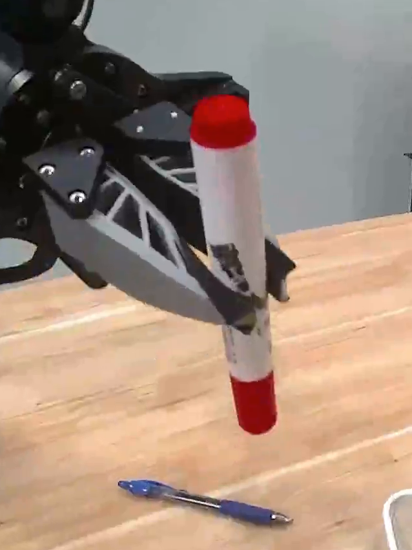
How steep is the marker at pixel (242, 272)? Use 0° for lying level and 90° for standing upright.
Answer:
75°
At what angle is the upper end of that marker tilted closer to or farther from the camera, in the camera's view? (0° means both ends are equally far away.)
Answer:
40° closer
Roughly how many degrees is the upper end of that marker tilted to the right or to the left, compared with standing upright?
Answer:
2° left
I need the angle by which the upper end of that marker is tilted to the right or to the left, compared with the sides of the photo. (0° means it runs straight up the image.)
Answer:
7° left
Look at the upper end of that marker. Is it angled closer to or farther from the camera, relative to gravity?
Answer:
Closer
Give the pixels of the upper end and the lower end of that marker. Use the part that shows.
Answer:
(222, 95) and (262, 433)
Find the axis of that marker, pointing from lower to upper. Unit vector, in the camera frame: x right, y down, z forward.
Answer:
(-0.12, -0.78, -0.61)
